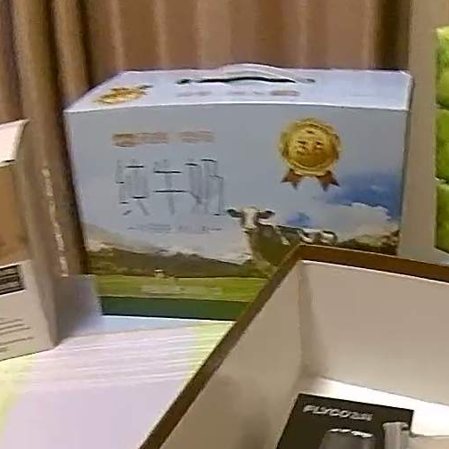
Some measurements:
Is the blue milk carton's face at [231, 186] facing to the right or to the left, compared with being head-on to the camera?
left
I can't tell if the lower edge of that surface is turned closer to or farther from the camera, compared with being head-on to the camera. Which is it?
farther
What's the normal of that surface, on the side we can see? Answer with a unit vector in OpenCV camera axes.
(-0.25, 0.41, -0.88)
